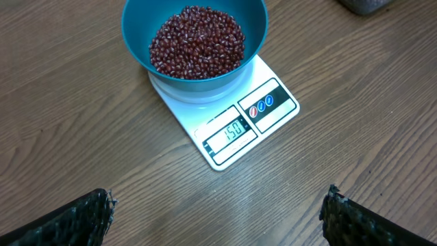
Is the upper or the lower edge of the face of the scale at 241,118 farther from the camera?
Upper.
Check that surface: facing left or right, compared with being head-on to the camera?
Right.
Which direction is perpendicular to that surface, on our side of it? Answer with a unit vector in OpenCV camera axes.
x=0.07, y=-0.23, z=-0.97
